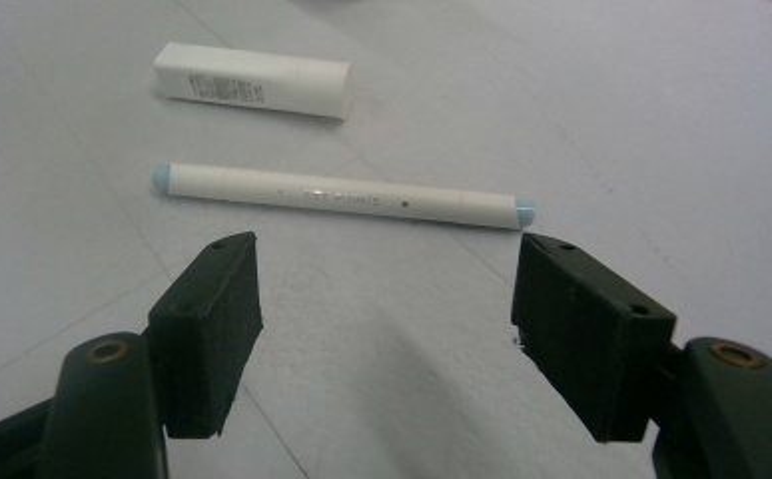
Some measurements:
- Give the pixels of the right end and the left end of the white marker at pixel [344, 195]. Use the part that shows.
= [534, 214] and [152, 177]
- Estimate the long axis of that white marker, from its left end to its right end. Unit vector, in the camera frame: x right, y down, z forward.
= (0.99, 0.10, 0.06)
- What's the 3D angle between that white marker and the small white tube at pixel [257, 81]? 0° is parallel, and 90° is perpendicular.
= 6 degrees
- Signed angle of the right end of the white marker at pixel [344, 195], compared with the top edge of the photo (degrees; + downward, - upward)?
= 6
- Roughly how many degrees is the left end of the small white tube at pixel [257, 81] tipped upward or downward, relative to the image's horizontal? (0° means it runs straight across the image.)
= up by 7 degrees
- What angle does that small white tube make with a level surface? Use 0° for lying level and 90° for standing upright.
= 2 degrees
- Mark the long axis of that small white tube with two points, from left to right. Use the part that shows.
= [154, 69] and [351, 92]
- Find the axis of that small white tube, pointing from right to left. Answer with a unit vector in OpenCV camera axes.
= (-0.99, -0.16, 0.03)
